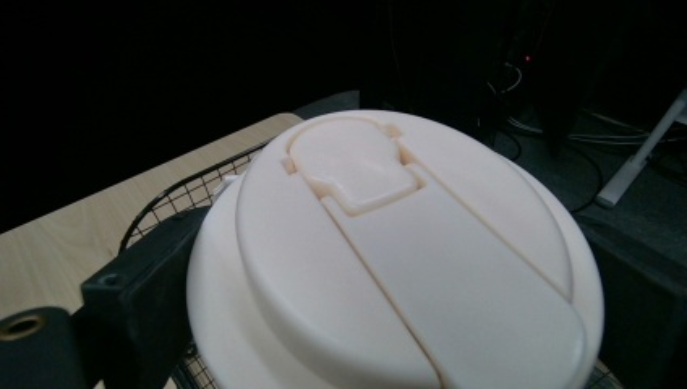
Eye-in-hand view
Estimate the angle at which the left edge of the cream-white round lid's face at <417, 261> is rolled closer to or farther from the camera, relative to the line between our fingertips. 3° closer to the camera
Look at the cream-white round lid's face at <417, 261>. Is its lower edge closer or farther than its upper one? closer
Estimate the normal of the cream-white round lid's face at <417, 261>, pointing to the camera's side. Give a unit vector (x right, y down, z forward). [0.06, -0.68, -0.73]
